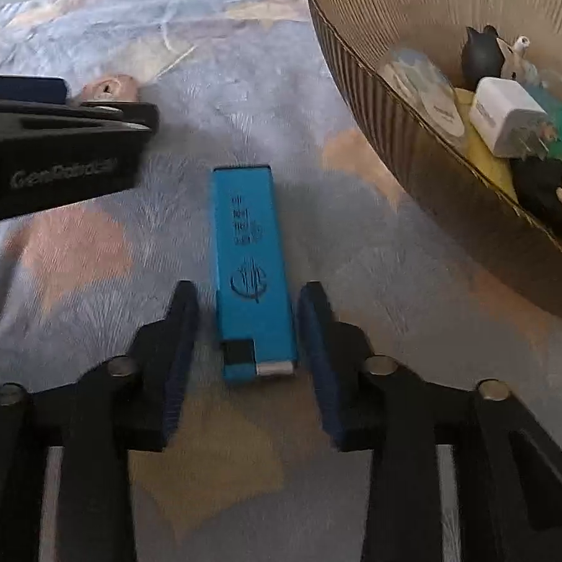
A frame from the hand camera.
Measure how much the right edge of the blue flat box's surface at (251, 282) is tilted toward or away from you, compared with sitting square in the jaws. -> toward me by 2 degrees
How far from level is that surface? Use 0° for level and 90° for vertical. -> 2 degrees
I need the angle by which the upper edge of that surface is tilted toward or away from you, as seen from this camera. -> away from me by 23 degrees
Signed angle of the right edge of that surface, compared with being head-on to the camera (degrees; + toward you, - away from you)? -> 0
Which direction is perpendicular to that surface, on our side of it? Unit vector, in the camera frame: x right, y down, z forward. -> [0.06, -0.39, -0.92]
